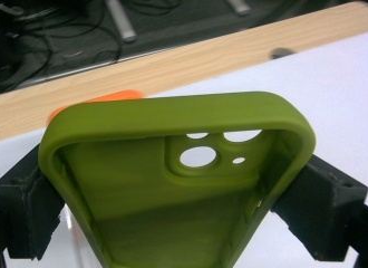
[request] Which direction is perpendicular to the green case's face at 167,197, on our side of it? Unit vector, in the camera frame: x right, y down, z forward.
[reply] [0.18, 0.62, -0.76]
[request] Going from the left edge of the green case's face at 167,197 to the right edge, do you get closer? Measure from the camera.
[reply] No.
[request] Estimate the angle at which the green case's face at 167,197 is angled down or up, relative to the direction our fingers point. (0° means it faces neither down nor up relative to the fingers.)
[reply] Down by 20 degrees.
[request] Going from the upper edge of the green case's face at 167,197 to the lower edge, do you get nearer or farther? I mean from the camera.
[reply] Farther.
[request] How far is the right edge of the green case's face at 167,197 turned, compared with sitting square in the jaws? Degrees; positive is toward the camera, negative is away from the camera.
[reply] -3
